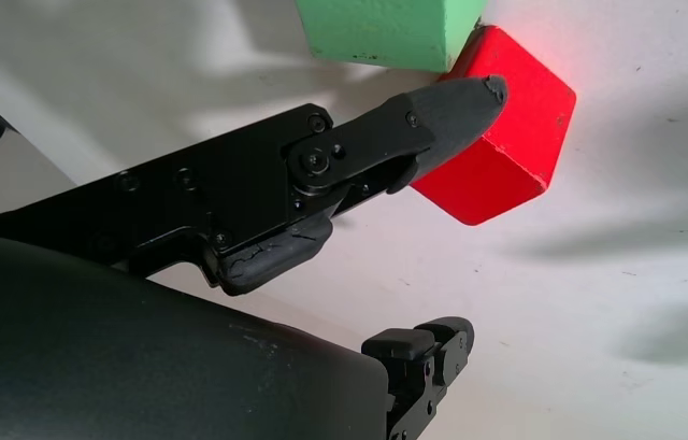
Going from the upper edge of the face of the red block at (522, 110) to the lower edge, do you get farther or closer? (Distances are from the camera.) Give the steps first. Normal (right, down, forward): [0.37, -0.30, -0.88]
Result: Closer.
